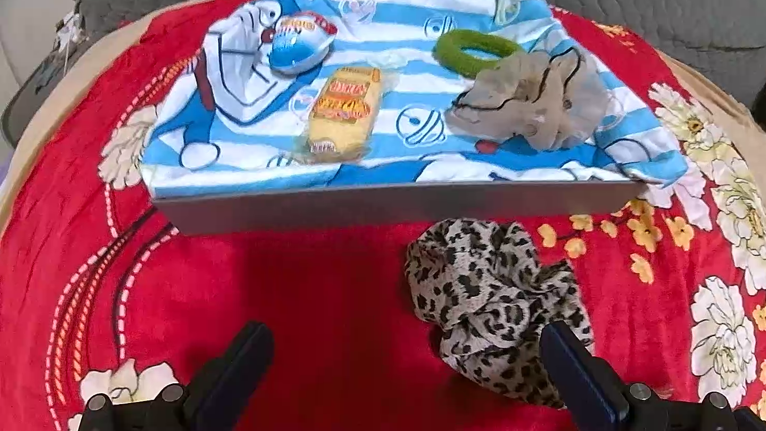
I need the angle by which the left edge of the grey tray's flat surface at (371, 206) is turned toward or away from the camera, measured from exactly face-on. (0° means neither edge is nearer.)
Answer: toward by 5°
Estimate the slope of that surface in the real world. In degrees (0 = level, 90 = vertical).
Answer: 87°
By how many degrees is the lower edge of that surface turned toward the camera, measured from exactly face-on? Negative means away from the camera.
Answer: -54
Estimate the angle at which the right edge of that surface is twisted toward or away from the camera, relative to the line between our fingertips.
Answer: away by 6°
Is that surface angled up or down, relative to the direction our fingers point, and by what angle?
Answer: down by 44°
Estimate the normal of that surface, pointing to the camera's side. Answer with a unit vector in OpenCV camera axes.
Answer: (0.07, 0.83, -0.56)
